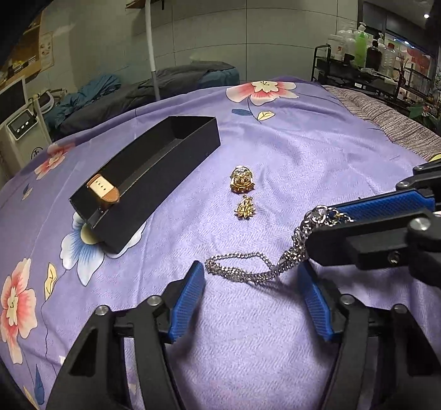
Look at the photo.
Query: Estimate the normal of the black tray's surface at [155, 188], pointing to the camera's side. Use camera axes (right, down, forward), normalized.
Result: [0.83, 0.28, -0.49]
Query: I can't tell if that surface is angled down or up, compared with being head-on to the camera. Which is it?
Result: down
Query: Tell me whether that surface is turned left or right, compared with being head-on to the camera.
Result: right
